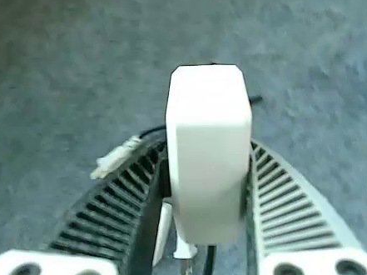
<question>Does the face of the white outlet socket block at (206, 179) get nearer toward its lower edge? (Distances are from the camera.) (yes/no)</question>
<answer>No.</answer>
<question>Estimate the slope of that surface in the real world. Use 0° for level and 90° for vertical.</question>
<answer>38°.</answer>
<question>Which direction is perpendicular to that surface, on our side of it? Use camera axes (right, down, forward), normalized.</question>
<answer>(-0.04, 0.60, -0.80)</answer>
